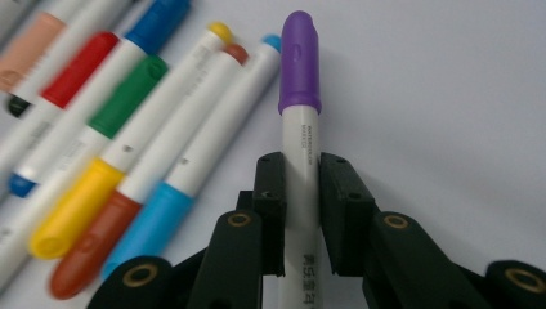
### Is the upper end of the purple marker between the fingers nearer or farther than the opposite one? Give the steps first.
Ends: upper (x=297, y=12); lower (x=304, y=308)
Axis, lower to upper (right, down, forward): x=0.01, y=-0.96, z=0.29
Result: farther

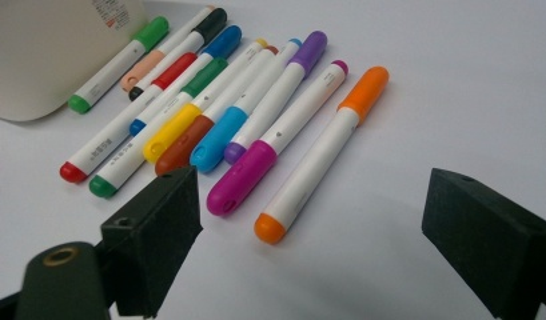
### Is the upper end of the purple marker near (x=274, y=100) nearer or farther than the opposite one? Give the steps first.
Ends: upper (x=324, y=34); lower (x=227, y=162)
Axis, lower to upper (right, down, forward): x=0.48, y=-0.74, z=0.48
Result: farther

